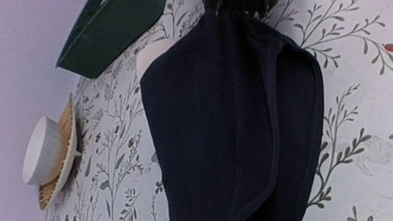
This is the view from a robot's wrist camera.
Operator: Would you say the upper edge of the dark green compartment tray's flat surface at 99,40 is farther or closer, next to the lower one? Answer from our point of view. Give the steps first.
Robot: Normal (right, down, forward): [0.07, 0.87, -0.48]
Result: Closer
